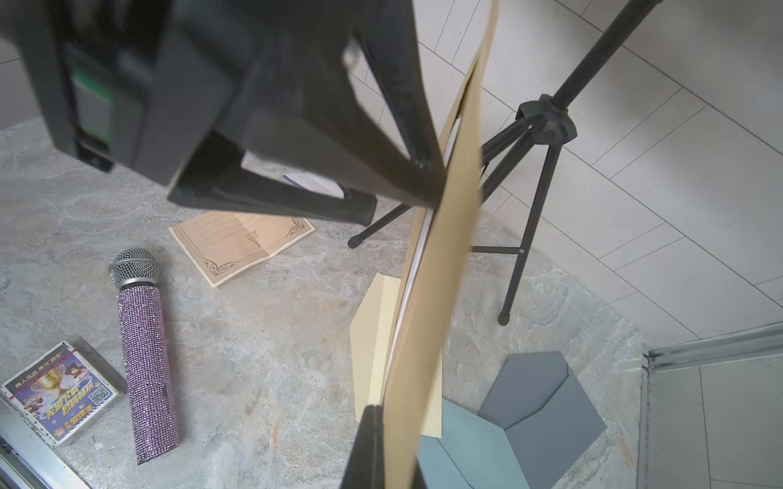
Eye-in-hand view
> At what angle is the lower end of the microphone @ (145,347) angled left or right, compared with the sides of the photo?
7° right
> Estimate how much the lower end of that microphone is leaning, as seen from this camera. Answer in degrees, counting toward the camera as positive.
18
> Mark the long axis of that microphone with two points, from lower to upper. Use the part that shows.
(159,455) and (132,247)
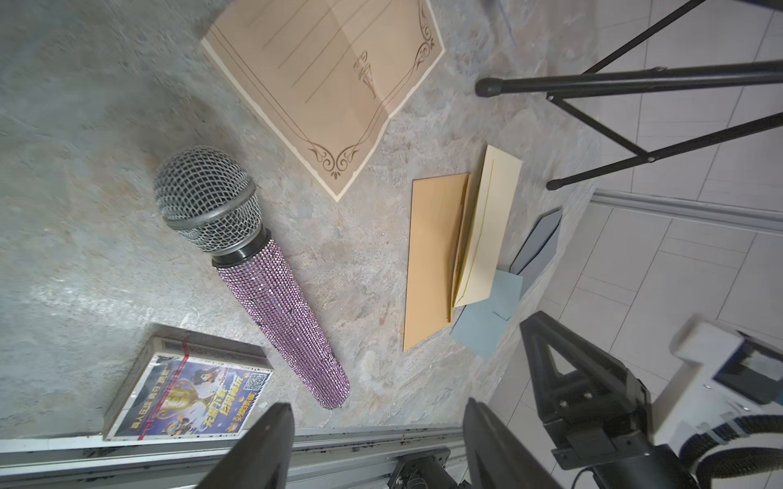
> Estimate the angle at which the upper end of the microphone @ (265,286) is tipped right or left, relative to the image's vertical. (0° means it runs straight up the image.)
32° left
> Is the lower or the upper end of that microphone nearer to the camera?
upper
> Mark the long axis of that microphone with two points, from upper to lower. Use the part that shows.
(180,151) and (340,405)
